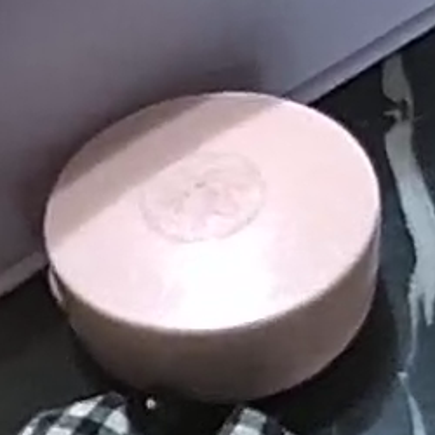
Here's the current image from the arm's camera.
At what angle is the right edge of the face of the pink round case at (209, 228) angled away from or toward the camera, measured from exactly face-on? Toward the camera by 9 degrees.
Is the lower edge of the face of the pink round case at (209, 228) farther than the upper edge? No.
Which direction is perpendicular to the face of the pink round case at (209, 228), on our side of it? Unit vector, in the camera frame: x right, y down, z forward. (-0.11, -0.68, -0.73)
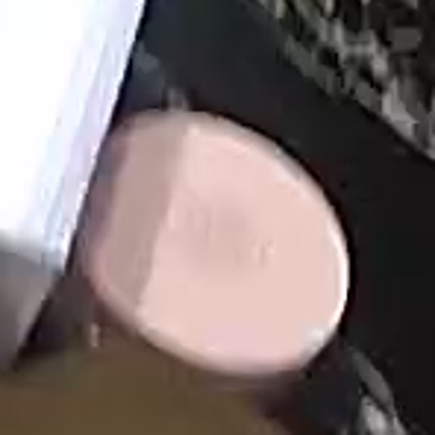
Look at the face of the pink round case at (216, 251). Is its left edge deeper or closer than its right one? Closer.
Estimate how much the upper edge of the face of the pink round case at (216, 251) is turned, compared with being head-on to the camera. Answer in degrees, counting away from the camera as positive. 39
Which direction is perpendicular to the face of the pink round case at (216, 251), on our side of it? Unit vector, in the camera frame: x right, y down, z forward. (0.40, -0.60, -0.70)
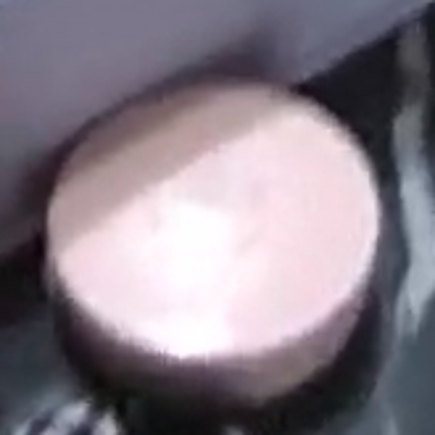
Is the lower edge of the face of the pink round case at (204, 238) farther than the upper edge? No.
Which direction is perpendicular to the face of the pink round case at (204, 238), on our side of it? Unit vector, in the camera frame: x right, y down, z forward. (0.00, -0.53, -0.85)
